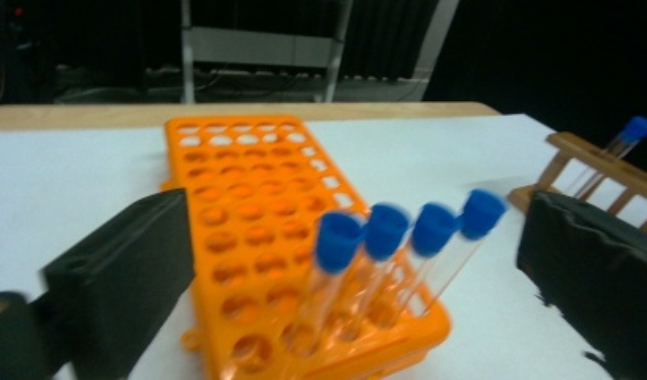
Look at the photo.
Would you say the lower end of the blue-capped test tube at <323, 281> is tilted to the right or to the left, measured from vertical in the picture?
left
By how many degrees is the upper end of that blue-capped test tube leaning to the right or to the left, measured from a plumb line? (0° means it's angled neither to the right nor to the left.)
2 degrees right
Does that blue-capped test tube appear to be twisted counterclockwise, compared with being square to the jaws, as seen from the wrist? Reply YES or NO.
NO
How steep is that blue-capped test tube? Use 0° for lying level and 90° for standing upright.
88 degrees
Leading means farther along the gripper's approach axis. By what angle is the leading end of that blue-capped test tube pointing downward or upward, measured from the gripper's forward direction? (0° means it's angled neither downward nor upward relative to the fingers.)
69 degrees down
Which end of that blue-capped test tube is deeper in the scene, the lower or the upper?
lower
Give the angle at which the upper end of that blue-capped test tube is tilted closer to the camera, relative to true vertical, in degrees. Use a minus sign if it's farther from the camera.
1
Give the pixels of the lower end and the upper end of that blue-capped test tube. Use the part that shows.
<297, 355> and <347, 214>
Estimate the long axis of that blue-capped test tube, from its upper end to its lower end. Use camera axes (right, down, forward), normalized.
[-0.22, 0.77, 0.60]
